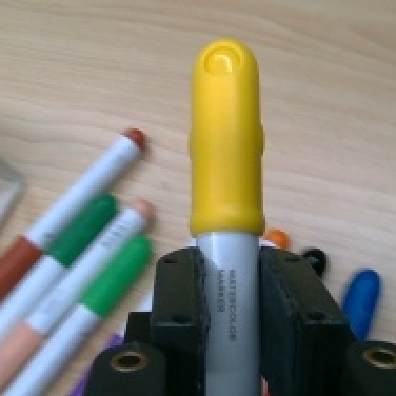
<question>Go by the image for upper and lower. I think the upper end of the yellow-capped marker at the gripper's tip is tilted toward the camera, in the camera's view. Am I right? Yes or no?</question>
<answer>no</answer>
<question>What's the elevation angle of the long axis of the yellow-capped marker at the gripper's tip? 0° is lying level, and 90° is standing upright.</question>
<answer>13°</answer>
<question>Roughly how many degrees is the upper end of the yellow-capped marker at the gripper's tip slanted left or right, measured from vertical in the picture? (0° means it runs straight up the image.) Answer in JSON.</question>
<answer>{"direction": "left", "degrees": 1}</answer>
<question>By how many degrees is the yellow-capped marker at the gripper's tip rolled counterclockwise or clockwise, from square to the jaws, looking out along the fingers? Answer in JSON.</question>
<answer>{"direction": "none", "degrees": 0}</answer>
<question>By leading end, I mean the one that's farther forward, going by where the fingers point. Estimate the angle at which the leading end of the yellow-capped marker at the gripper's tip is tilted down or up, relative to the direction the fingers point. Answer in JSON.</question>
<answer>{"direction": "up", "degrees": 65}</answer>
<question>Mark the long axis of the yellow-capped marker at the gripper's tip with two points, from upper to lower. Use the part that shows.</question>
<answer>(225, 38) and (227, 235)</answer>
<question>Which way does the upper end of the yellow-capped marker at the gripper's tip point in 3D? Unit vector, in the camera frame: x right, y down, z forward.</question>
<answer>[0.00, -0.97, 0.25]</answer>
